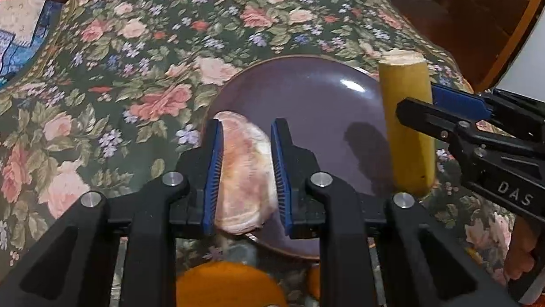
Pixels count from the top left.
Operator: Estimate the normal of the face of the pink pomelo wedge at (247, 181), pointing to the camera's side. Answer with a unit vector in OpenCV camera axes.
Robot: [0.13, -0.59, -0.79]
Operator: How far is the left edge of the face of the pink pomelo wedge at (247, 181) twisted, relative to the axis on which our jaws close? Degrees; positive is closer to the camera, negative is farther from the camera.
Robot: 4
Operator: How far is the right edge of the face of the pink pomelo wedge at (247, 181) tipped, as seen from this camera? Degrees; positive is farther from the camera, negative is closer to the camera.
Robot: 5
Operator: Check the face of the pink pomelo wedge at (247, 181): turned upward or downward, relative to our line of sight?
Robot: Upward
